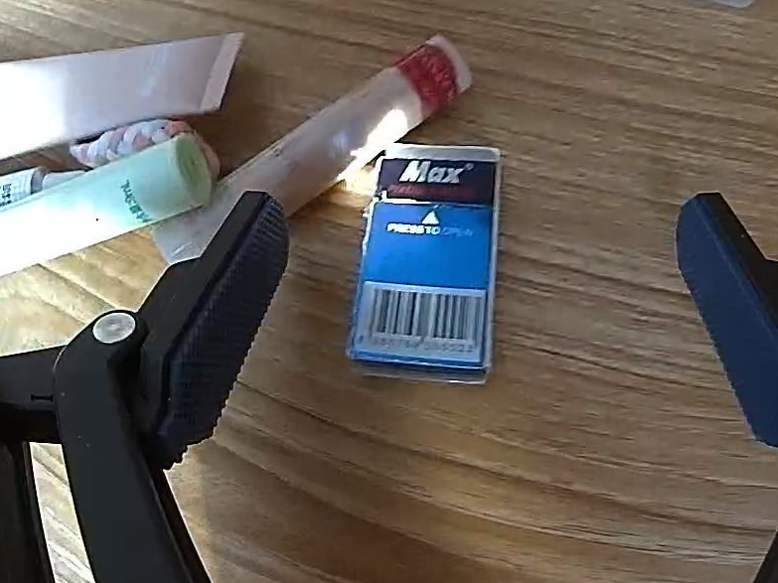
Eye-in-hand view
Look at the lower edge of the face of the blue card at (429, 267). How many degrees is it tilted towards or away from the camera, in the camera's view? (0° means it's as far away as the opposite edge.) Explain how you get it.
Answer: Normal (right, down, forward): (-0.16, -0.30, -0.94)
Result: towards by 19 degrees
